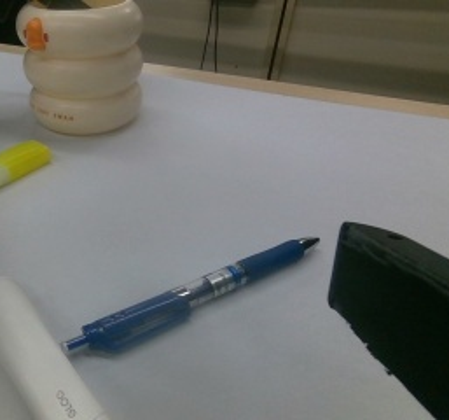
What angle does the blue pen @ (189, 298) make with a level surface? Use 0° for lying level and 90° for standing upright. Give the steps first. Ends: right (317, 238); left (66, 355)
Axis, left to right (right, down, forward): x=0.77, y=-0.31, z=0.56
Up: x=0.14, y=-0.79, z=-0.60
Result: 1 degree
